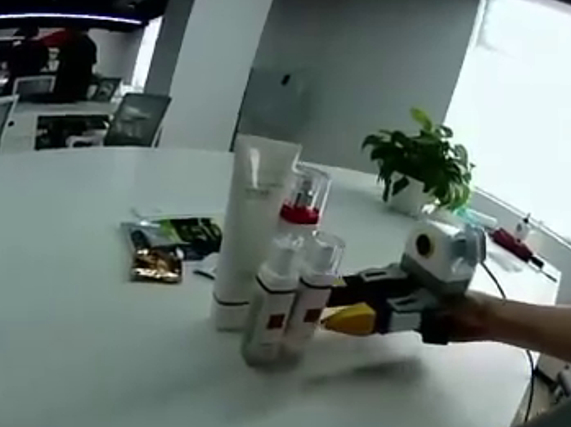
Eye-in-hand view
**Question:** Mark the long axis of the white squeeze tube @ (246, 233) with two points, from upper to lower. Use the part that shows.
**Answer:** (271, 138) and (224, 330)

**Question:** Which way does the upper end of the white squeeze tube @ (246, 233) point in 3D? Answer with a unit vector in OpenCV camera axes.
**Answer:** x=0.27, y=-0.93, z=-0.25

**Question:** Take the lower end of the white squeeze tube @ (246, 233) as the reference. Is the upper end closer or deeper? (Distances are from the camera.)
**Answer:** closer

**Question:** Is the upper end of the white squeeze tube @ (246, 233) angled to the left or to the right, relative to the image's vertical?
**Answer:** right

